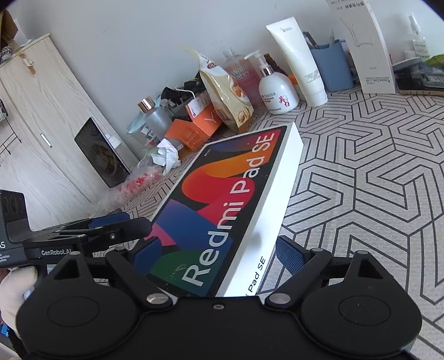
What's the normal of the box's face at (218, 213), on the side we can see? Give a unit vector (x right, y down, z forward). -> x=-0.51, y=-0.71, z=-0.49
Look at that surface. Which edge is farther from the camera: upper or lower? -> the upper edge
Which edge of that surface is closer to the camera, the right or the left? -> the right edge
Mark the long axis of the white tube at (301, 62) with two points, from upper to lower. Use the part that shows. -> (279, 20) and (319, 105)
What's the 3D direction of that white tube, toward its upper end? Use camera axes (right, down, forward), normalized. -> x=-0.48, y=-0.76, z=-0.44
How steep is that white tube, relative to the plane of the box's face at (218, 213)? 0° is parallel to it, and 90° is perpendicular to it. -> 86°
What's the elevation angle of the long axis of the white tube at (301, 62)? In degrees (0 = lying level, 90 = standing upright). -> 86°
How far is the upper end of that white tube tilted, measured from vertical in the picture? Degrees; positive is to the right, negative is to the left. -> -25
